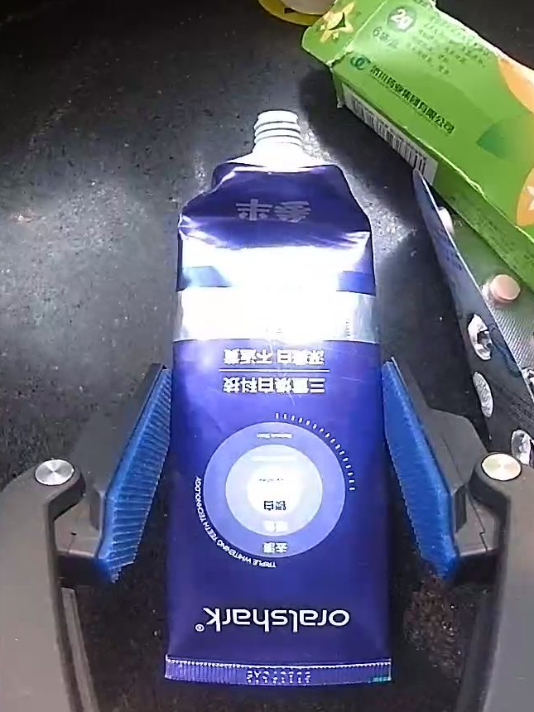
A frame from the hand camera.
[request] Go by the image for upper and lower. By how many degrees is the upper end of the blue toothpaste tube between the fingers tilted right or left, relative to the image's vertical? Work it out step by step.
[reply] Ends: upper 279,112; lower 274,686
Result: 0 degrees
